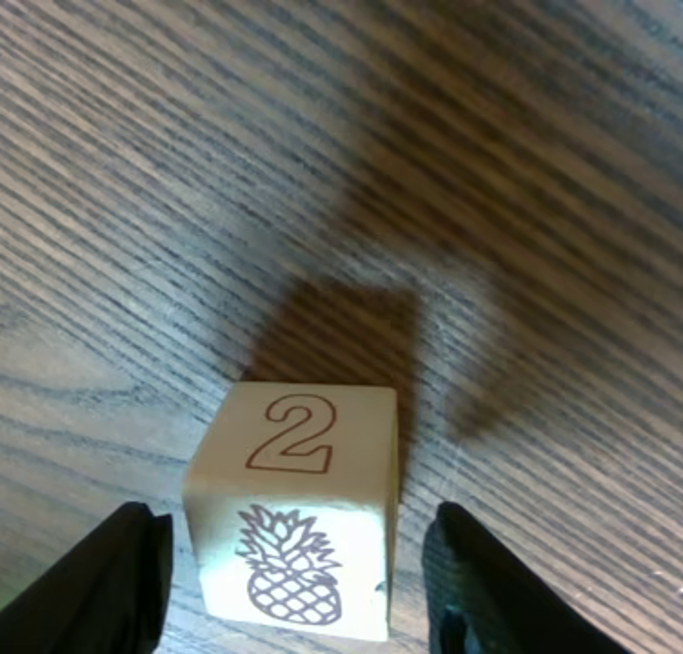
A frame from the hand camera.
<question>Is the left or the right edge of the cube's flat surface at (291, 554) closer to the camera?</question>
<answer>the right edge</answer>
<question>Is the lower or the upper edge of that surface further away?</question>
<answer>the lower edge</answer>
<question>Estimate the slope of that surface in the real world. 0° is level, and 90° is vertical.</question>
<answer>2°</answer>
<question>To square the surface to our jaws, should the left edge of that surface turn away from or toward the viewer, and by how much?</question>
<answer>turn it toward the viewer by 12°</answer>
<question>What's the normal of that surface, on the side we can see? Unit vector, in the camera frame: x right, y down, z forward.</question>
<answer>(-0.12, 0.42, -0.90)</answer>
